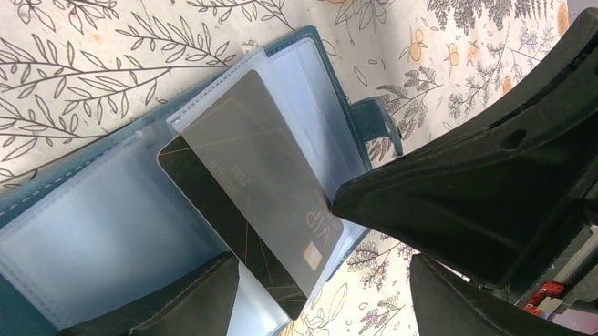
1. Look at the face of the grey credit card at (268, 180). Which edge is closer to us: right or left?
Left
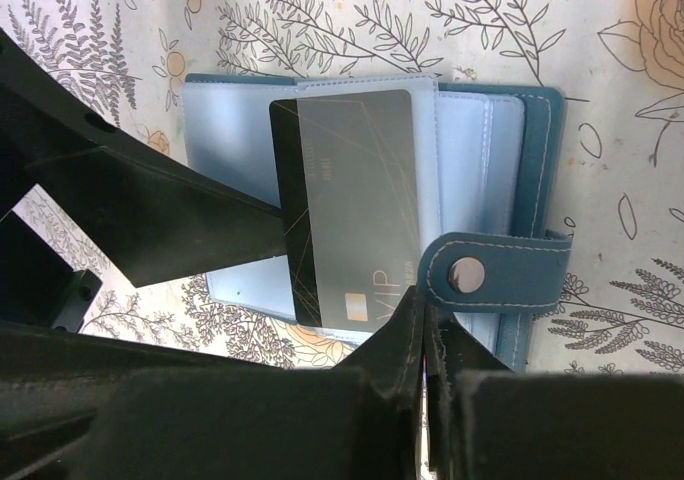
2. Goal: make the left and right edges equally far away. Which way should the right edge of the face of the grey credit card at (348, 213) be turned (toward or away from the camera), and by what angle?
Turn it 29 degrees away from the camera
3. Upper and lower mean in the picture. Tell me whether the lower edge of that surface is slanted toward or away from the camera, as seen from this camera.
Away
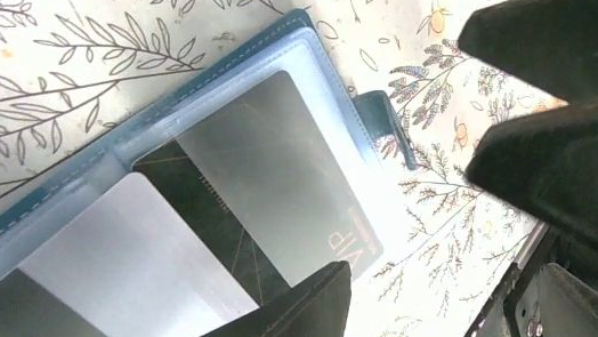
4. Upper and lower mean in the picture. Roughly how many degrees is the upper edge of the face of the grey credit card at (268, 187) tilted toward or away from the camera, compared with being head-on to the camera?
13 degrees toward
